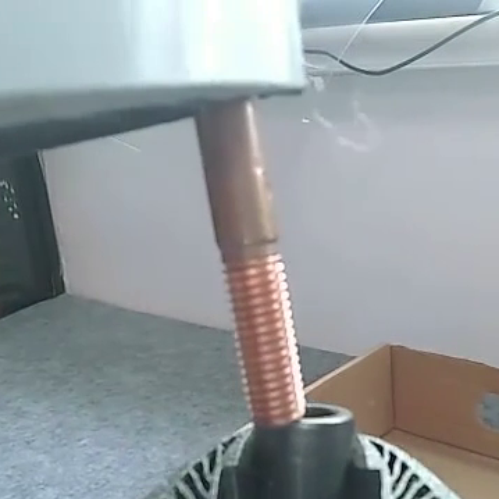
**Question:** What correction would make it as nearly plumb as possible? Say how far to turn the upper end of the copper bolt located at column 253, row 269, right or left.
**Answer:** Turn it right by 5°

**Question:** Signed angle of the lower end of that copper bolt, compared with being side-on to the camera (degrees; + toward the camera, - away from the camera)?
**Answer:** -4

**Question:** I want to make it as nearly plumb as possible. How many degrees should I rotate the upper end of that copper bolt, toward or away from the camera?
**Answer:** Turn it toward the camera by 10°

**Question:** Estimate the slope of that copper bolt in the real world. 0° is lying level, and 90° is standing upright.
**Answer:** 79°

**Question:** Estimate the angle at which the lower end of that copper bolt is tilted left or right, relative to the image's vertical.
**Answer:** Right by 12°

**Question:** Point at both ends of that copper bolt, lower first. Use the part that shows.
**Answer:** column 285, row 425 and column 219, row 103

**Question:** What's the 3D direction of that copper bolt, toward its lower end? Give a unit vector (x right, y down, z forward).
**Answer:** (0.19, 0.98, 0.04)

